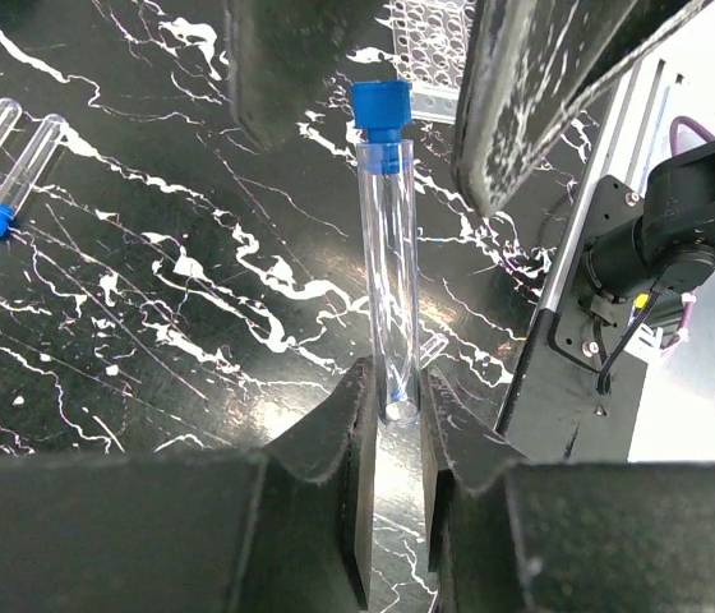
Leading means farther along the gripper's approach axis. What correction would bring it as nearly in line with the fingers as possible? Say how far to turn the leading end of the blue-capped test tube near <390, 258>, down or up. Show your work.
Ends: upper <379, 82>; lower <401, 423>
Axis, lower to upper (right, down, forward): [-0.09, -0.92, -0.39]
Fingers: [0.07, -0.76, 0.65]
Result: turn it down by 64 deg
